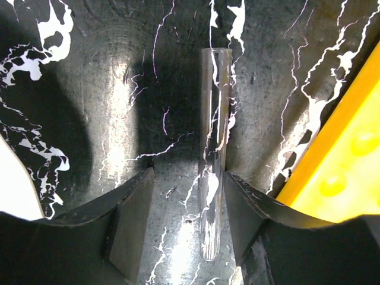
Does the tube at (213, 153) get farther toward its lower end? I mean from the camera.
yes

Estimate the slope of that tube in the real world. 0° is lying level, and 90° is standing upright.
0°

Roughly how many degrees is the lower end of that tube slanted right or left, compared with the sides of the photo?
2° left

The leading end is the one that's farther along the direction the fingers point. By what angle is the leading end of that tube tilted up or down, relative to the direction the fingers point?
66° up

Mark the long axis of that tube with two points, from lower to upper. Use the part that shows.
(209, 260) and (216, 48)

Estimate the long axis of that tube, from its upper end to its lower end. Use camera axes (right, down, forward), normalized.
(0.01, 0.91, 0.42)

